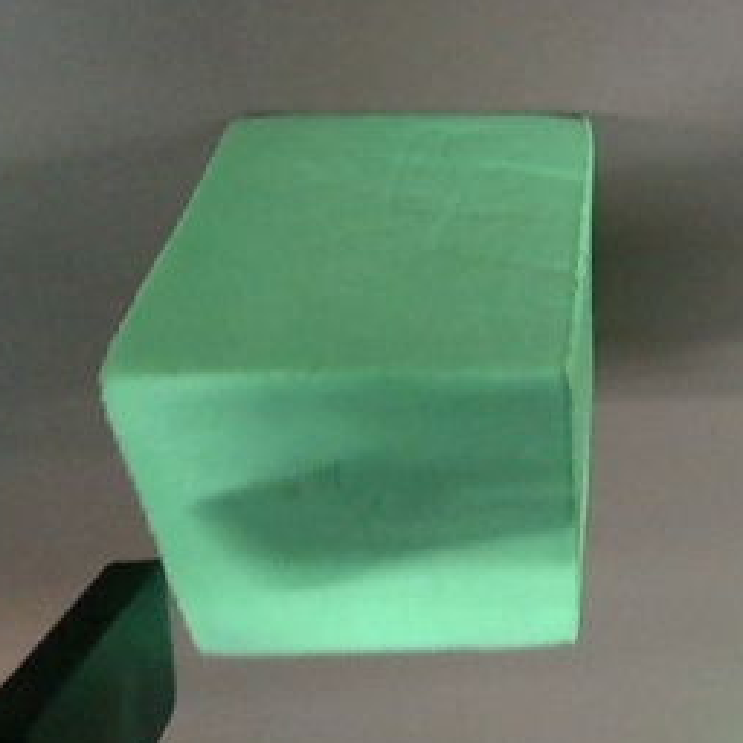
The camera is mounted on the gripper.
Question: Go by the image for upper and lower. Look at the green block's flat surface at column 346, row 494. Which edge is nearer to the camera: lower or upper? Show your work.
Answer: Normal (right, down, forward): x=-0.15, y=0.70, z=-0.70
Result: Upper.

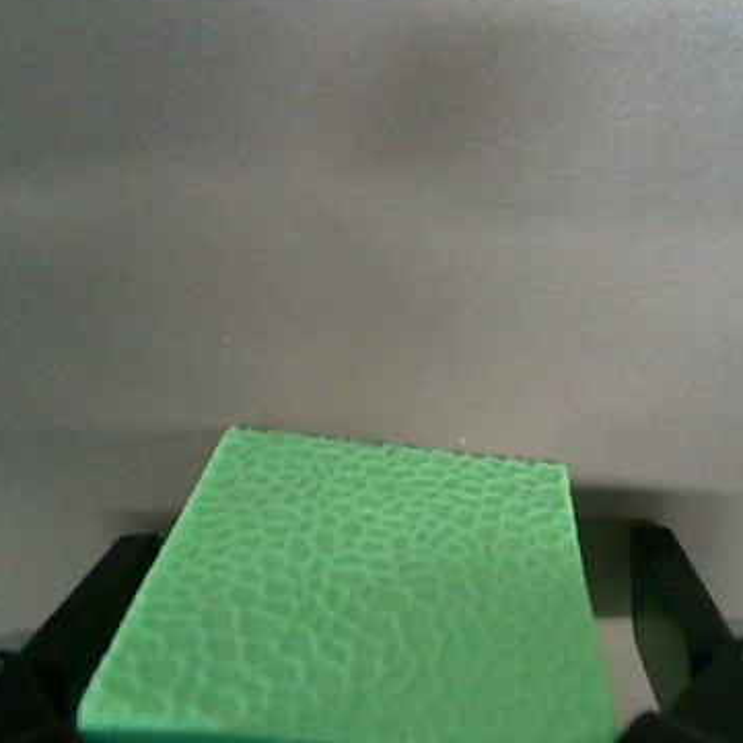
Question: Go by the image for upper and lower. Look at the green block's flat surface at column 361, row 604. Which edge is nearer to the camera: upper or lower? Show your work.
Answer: Normal (right, down, forward): x=0.07, y=-0.84, z=-0.54
Result: Lower.

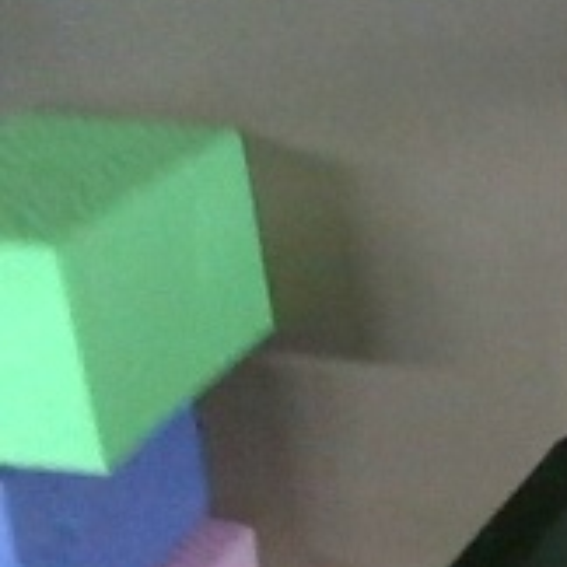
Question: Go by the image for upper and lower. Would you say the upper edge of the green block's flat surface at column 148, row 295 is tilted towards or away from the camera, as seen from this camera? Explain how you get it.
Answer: Normal (right, down, forward): x=0.82, y=0.11, z=-0.57
Result: Towards.

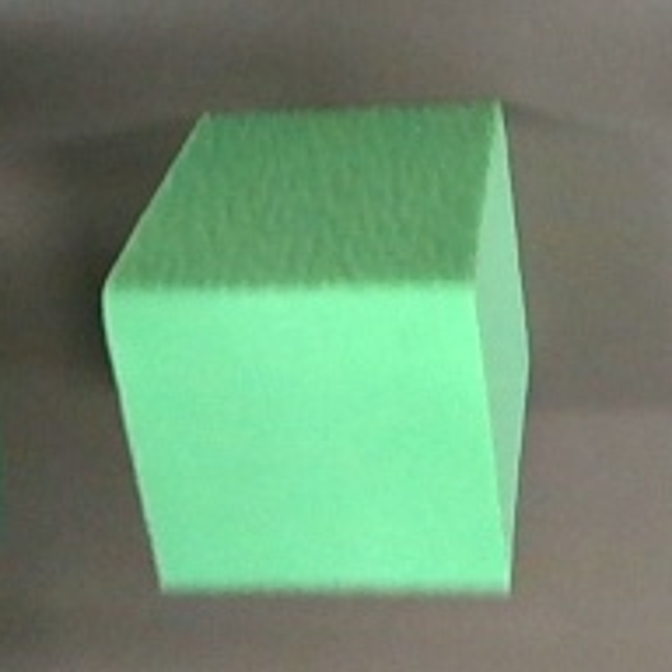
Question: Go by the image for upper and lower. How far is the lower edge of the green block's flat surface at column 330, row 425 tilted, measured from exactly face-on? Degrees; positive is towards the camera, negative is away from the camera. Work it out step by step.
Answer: Normal (right, down, forward): x=-0.18, y=0.55, z=-0.82
Result: -37

